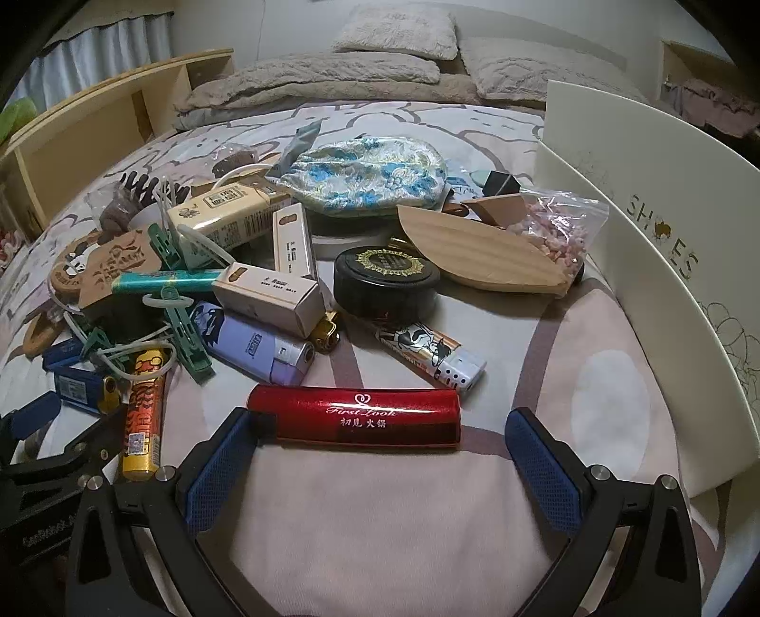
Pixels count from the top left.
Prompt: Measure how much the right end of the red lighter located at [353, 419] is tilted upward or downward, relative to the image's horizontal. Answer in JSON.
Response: {"direction": "down", "degrees": 2}

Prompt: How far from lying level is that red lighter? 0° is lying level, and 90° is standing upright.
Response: 1 degree

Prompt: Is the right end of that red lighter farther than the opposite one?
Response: Nope

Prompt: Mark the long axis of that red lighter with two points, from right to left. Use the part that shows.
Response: [461, 418] and [245, 410]

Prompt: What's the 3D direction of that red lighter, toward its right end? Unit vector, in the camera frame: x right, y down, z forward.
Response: [1.00, -0.01, -0.08]

